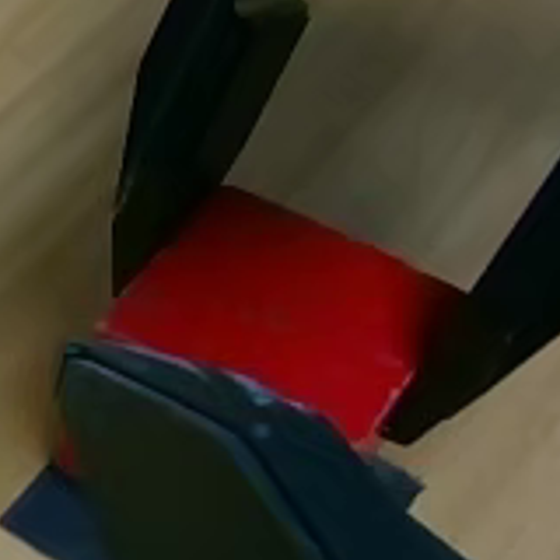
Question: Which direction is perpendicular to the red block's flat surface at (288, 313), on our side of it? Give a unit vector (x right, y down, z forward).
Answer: [0.25, -0.65, -0.72]

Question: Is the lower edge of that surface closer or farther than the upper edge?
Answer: closer

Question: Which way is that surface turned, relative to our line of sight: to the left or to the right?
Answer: right

